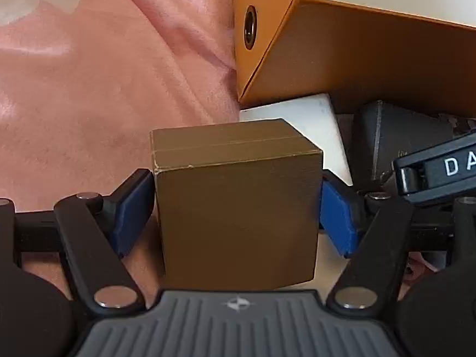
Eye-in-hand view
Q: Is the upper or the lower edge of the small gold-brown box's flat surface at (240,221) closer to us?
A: Upper
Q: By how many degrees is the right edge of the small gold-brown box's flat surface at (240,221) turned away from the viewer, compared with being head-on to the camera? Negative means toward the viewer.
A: 12
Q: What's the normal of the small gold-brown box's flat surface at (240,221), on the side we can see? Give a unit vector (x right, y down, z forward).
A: [0.18, 0.38, -0.91]
